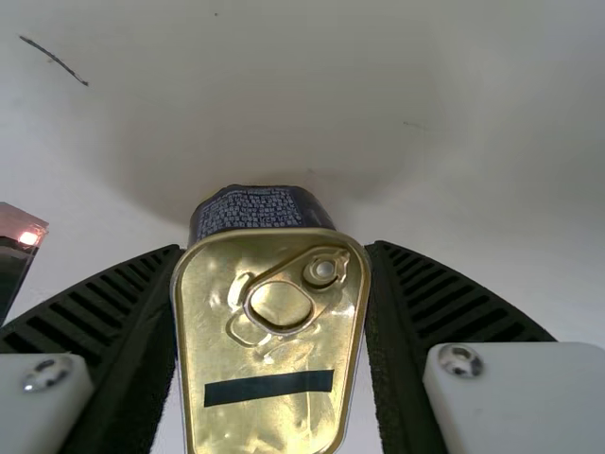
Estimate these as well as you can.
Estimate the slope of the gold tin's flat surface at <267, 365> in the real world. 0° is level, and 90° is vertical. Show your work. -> Normal (right, down, forward): [0.20, 0.24, -0.95]
Up: [0.17, 0.35, -0.92]
Result: 7 deg.
